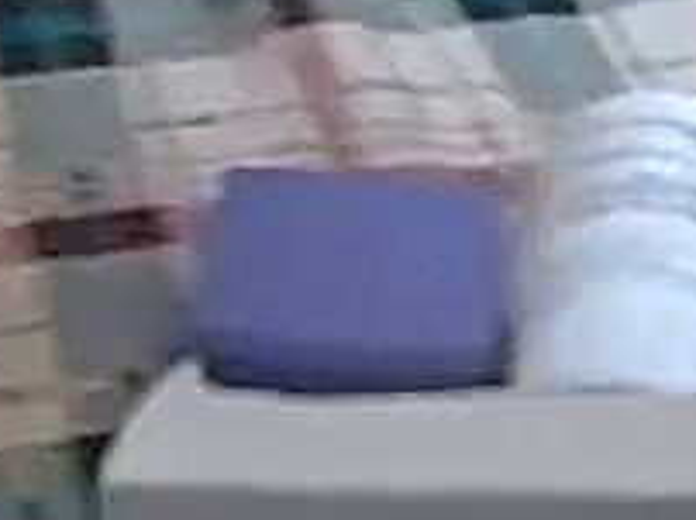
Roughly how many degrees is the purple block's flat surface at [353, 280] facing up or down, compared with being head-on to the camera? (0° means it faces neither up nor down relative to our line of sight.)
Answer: 50 degrees up
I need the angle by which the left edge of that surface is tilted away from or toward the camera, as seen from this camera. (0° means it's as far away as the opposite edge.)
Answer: 3 degrees toward
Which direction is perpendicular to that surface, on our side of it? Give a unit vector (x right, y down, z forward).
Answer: [0.03, -0.77, -0.64]
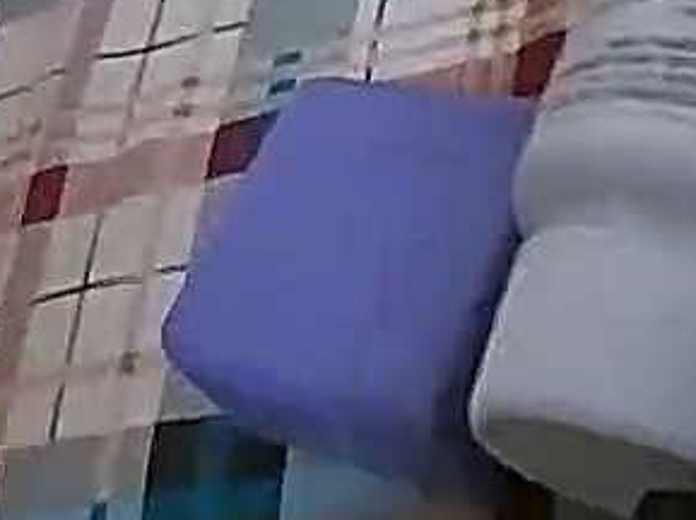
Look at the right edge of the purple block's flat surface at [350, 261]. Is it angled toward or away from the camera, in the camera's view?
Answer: Toward
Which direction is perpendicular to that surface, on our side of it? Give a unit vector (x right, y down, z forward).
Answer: [-0.51, -0.52, -0.68]
